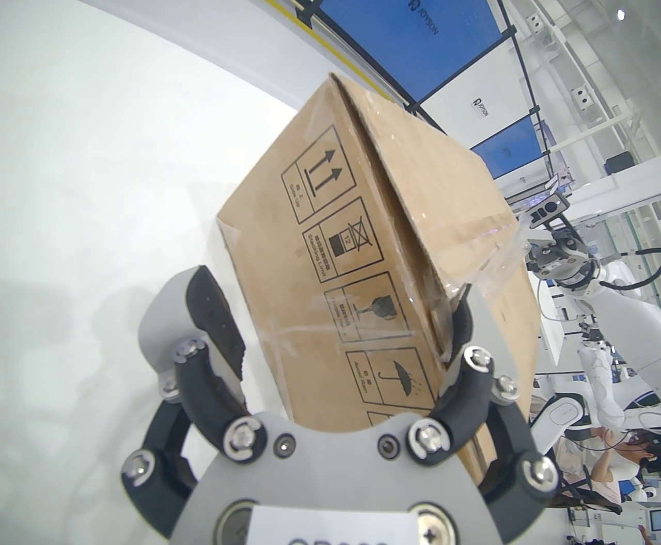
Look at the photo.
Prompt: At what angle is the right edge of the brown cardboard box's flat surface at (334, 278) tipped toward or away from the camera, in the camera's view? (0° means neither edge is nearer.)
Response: 40 deg toward.

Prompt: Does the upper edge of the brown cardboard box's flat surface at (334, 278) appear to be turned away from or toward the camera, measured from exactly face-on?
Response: Toward.

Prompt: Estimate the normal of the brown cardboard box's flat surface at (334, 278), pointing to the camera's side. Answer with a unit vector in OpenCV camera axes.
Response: x=-0.64, y=0.21, z=-0.74

